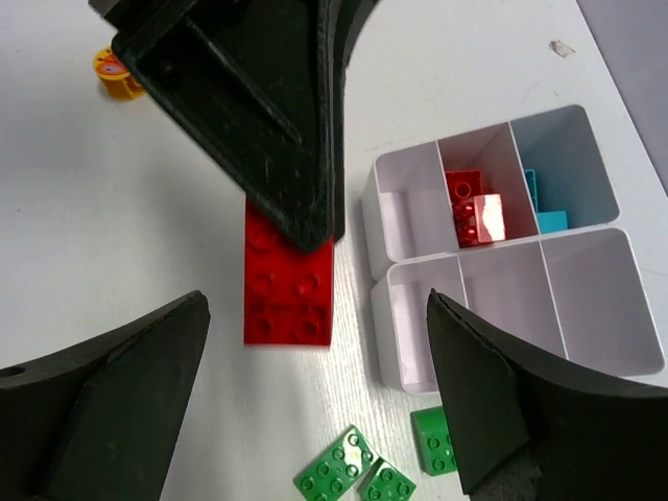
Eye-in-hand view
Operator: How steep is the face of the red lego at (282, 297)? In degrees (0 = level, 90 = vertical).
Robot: 21°.
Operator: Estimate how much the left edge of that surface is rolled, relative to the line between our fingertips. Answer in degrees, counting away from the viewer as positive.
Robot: 2
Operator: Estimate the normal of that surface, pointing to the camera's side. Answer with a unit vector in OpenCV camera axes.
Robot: (-0.03, 0.02, -1.00)
